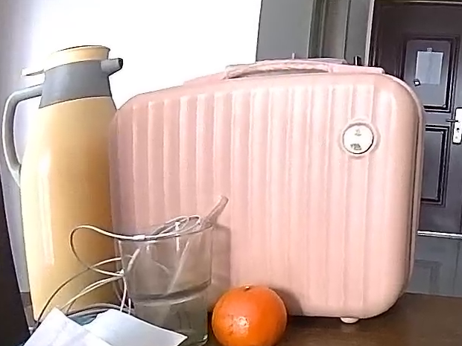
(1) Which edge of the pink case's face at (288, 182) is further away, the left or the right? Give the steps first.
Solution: Normal (right, down, forward): (-0.38, 0.09, -0.92)
Result: Left
